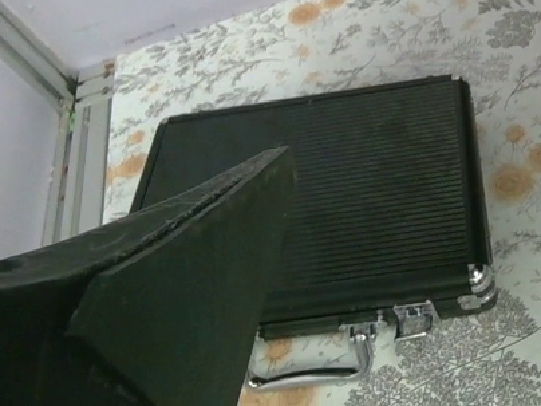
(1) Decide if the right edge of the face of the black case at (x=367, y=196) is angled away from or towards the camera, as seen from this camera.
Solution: Towards.
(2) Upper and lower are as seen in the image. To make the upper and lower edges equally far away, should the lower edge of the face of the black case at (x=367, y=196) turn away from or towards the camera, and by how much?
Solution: Turn it 32° away from the camera.
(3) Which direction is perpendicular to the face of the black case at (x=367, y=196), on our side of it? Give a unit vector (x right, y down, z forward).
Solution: (-0.38, -0.50, -0.77)
